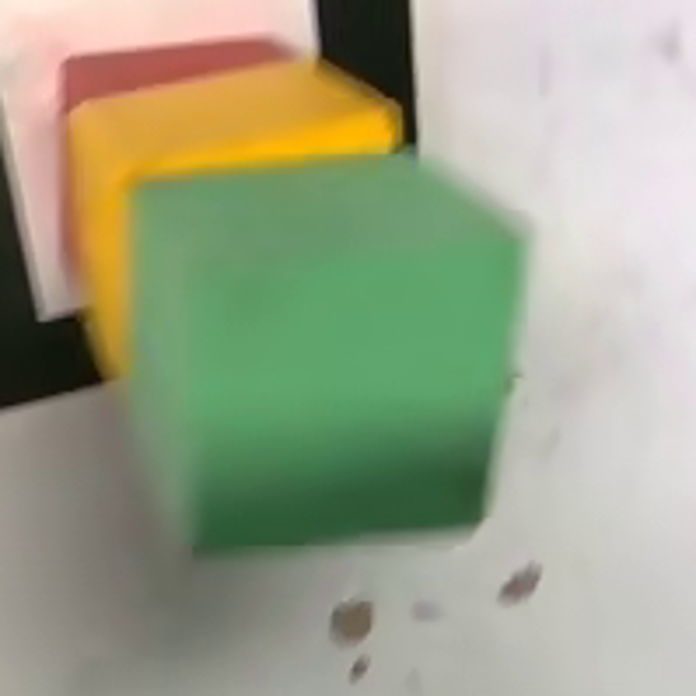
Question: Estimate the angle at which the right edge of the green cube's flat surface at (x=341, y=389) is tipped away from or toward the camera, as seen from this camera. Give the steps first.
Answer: Normal (right, down, forward): (0.29, 0.35, -0.89)
Result: Away from the camera by 18°

